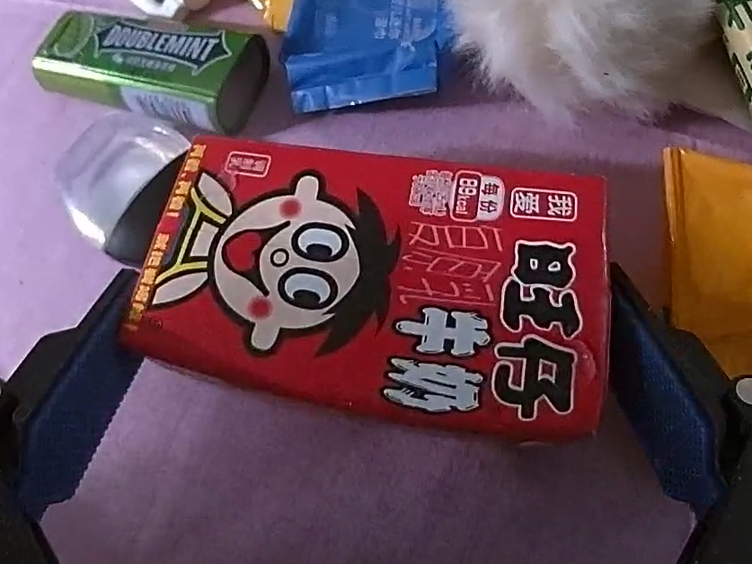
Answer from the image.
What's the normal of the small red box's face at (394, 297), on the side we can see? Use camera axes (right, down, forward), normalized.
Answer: (-0.14, -0.39, -0.91)
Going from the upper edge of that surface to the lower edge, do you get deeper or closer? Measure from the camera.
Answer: closer
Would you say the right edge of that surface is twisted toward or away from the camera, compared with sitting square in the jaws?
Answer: toward
